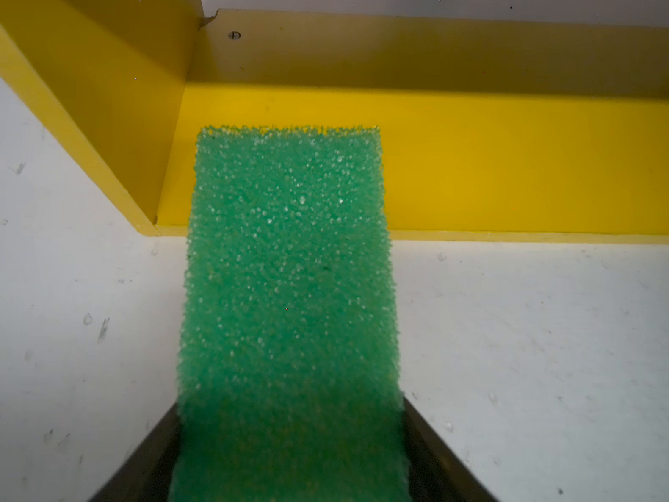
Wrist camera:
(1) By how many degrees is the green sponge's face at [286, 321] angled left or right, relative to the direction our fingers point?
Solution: 4° right
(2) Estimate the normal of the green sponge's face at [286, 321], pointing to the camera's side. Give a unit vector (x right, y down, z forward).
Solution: x=0.21, y=-0.28, z=-0.94
